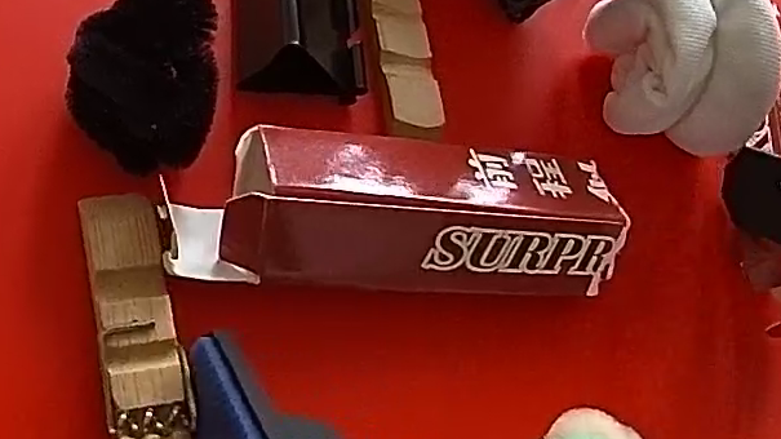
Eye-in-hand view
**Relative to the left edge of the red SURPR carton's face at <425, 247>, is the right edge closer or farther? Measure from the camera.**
Farther

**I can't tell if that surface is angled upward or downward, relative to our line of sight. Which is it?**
Downward

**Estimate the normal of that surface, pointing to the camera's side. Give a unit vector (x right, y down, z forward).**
x=0.41, y=0.34, z=-0.85

